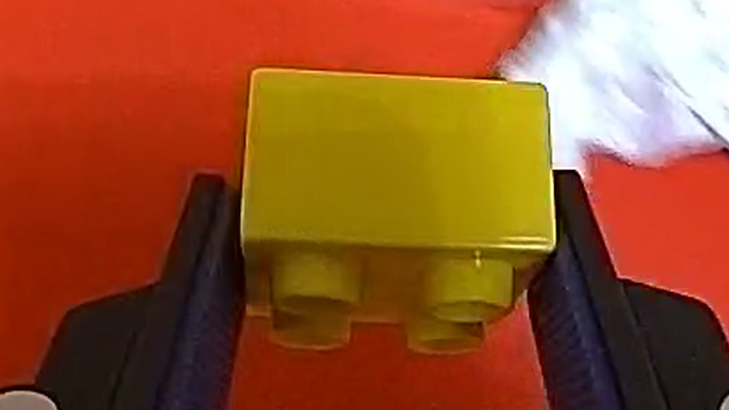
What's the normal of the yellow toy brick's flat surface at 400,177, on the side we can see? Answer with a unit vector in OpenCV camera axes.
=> x=0.06, y=-0.36, z=-0.93
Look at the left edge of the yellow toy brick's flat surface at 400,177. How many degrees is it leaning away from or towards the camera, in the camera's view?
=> Towards by 6°.
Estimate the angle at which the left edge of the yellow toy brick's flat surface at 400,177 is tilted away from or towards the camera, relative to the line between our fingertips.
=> Towards by 4°.
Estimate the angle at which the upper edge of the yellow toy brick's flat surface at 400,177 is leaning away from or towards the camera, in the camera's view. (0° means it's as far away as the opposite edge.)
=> Away by 22°.
